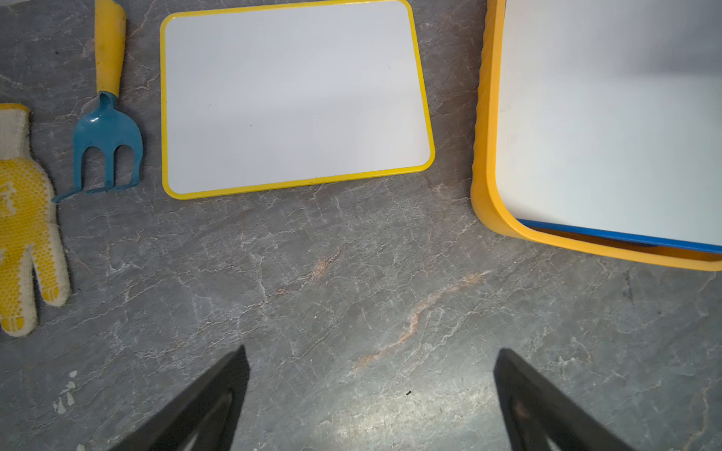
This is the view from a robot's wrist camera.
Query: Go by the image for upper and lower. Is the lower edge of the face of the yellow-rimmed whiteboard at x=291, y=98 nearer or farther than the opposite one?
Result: Nearer
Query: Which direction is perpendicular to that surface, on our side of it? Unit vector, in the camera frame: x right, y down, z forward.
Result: [0.03, -0.13, -0.99]
